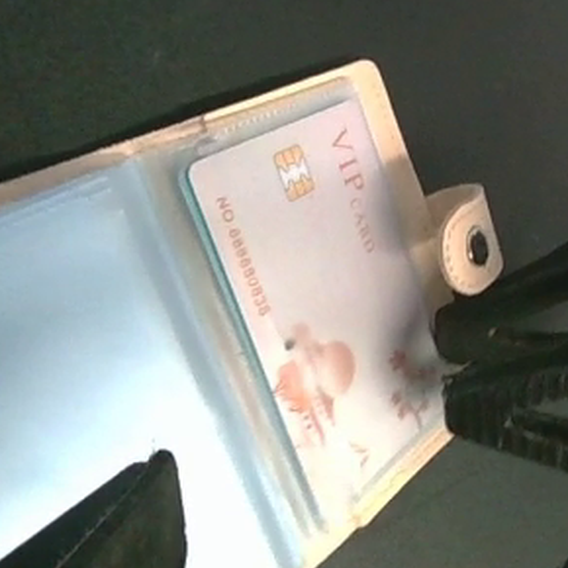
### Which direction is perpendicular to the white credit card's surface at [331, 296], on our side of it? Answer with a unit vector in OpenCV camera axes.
(0.62, -0.06, -0.78)

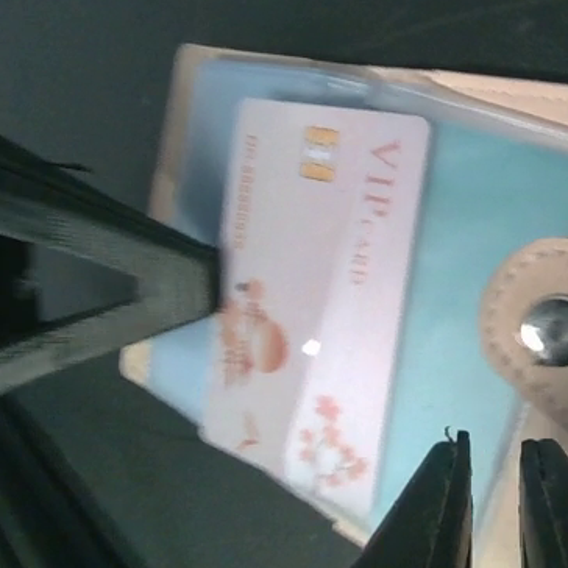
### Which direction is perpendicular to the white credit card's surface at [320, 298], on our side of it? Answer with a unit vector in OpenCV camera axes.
(-0.70, 0.04, -0.71)

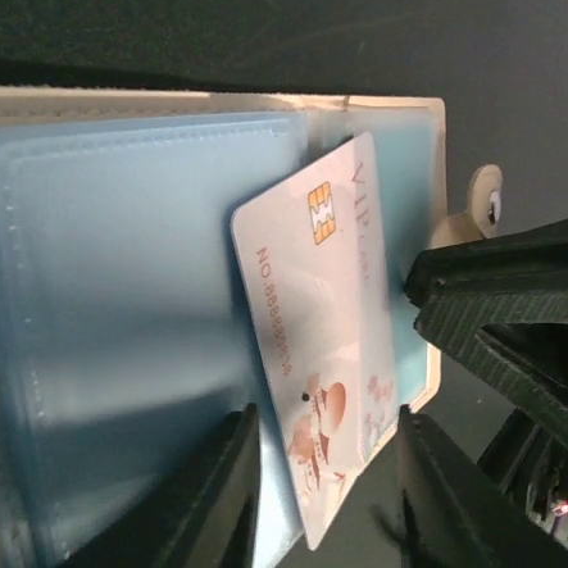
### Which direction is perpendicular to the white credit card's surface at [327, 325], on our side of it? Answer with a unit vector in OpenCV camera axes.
(0.79, 0.12, -0.60)

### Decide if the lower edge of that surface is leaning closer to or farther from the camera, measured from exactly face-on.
Farther from the camera.

